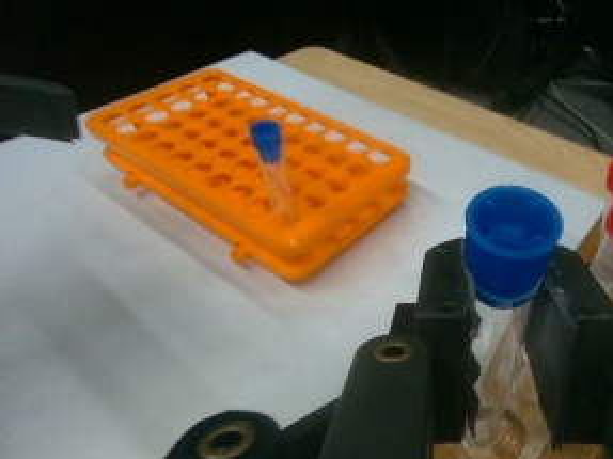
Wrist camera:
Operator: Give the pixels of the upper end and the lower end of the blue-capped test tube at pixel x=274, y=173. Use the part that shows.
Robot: x=262, y=120 and x=286, y=223
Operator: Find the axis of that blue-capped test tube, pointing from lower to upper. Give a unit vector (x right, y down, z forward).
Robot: [-0.13, -0.70, -0.70]
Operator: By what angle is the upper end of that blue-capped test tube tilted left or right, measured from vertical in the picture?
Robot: Left by 13°.
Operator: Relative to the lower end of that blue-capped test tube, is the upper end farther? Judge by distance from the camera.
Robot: Nope.
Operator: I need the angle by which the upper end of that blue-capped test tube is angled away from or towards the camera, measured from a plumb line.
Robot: Towards by 4°.
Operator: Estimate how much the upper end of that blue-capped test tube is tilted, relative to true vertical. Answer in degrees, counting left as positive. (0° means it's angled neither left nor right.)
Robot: -2
